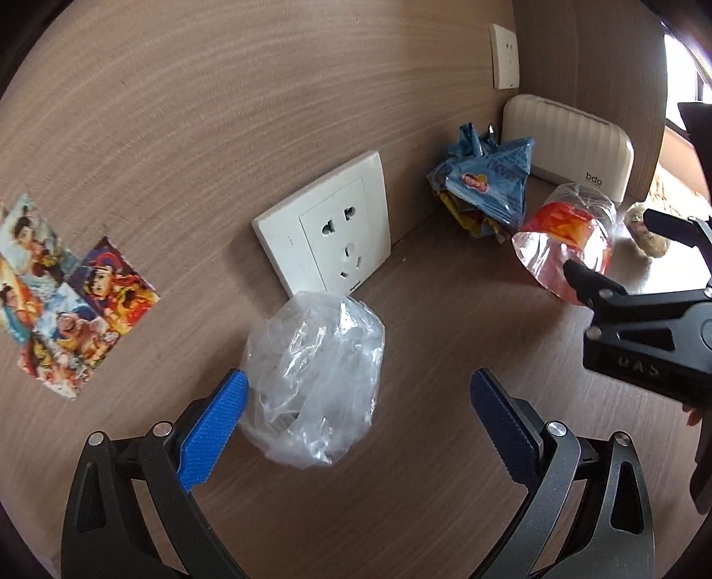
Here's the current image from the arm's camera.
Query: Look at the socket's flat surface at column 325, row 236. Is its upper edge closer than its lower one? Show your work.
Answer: Normal (right, down, forward): x=0.71, y=0.40, z=-0.58
Result: yes
